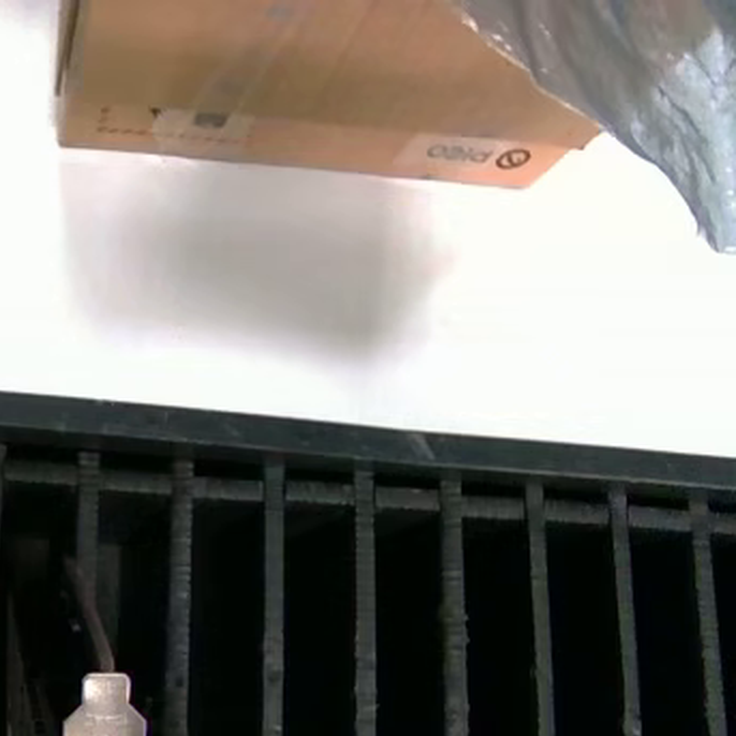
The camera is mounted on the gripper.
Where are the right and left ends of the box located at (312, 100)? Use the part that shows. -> (600, 121) and (58, 83)
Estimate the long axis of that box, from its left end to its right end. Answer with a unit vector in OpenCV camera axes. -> [0.92, 0.08, 0.39]
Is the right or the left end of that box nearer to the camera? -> left
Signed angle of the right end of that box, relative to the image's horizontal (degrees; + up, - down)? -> -4
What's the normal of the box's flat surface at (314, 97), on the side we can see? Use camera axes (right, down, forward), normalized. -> [0.06, 0.94, -0.33]
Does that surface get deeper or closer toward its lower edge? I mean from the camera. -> deeper
